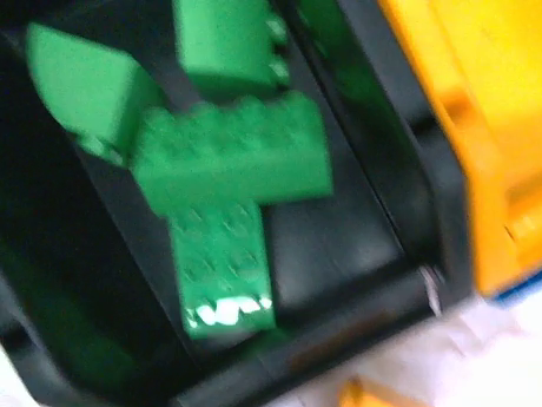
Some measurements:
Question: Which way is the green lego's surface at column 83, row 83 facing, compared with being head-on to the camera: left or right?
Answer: left

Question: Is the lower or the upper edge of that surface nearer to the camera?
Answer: lower

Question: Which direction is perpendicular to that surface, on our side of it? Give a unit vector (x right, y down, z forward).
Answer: x=-0.10, y=-0.13, z=-0.99

